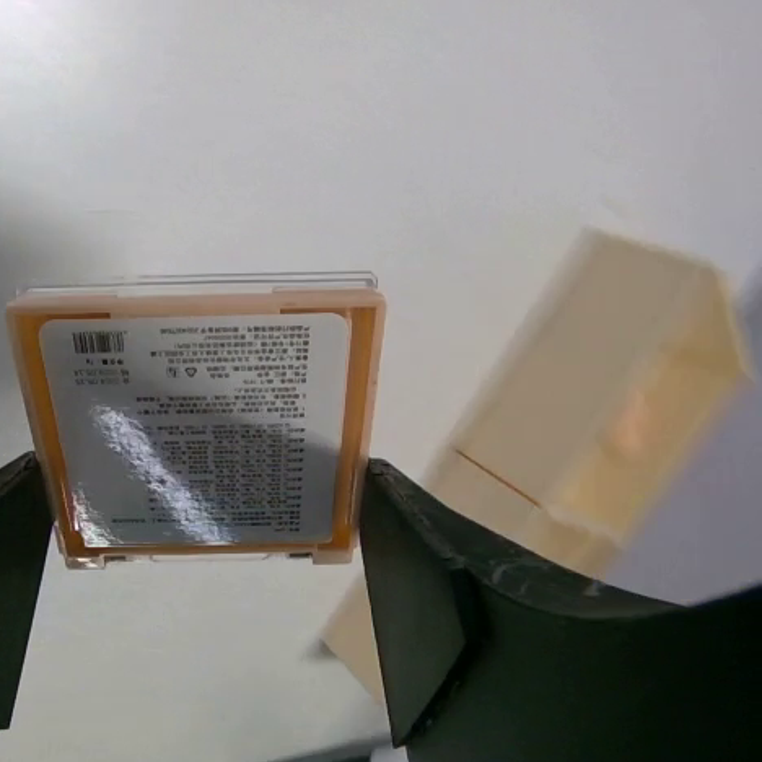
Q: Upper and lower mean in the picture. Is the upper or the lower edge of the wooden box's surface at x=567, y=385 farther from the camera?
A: The upper edge
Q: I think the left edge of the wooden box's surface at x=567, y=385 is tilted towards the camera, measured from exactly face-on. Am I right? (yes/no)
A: No
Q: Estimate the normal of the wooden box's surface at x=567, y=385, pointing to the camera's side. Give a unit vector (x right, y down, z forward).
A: x=-0.48, y=-0.29, z=-0.83
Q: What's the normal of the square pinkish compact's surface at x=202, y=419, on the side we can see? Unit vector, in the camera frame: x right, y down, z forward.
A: x=0.22, y=0.51, z=-0.83
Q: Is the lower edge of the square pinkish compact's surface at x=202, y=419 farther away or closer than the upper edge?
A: Farther away
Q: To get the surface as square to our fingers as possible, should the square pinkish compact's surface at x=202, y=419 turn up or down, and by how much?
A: Turn it down by 19 deg
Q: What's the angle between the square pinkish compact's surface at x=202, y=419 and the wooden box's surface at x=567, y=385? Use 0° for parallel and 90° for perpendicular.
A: 64 deg
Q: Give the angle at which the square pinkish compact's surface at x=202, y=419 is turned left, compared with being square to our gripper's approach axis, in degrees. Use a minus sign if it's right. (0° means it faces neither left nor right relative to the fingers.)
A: -2
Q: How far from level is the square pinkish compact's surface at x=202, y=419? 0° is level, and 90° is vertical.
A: 33 deg
